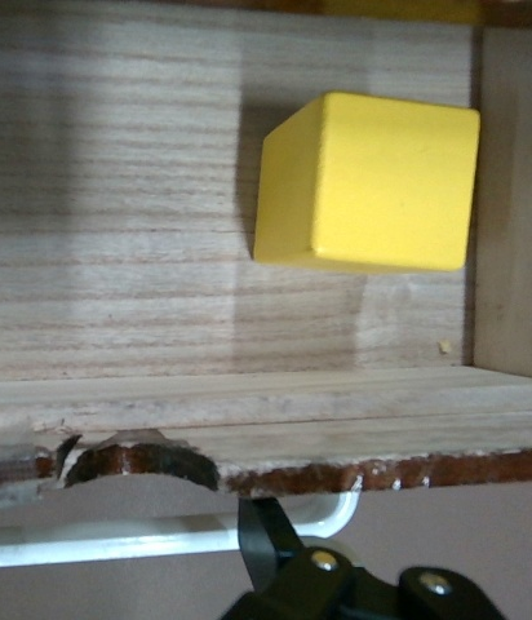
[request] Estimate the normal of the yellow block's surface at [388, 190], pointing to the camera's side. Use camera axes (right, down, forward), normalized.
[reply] x=0.37, y=0.00, z=-0.93
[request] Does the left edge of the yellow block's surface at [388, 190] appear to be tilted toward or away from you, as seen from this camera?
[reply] toward me
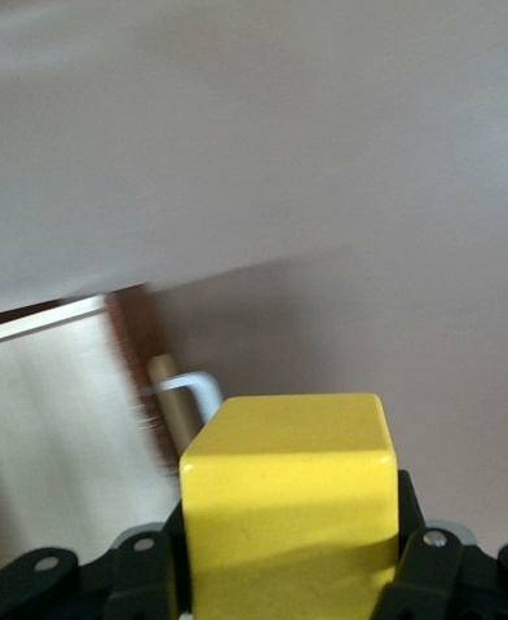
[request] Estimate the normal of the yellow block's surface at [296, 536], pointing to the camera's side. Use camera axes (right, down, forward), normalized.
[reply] x=-0.15, y=0.10, z=-0.98
